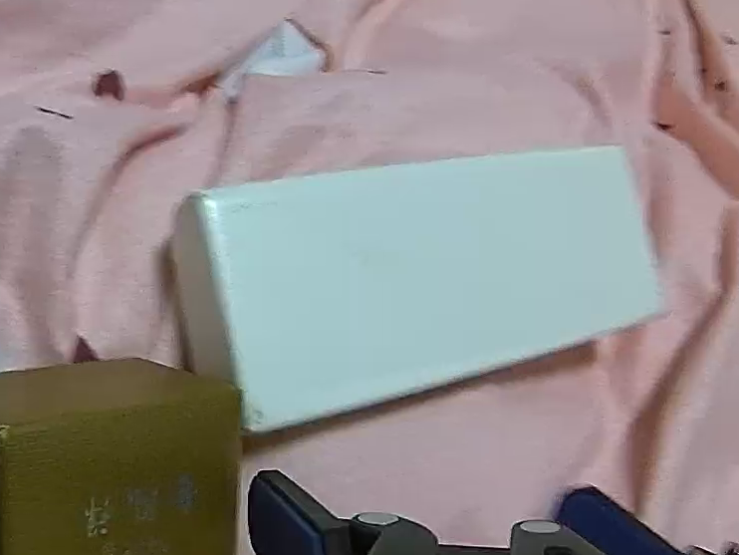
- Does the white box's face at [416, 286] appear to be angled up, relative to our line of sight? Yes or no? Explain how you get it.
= Normal (right, down, forward): x=0.47, y=-0.22, z=-0.85
Result: Yes.
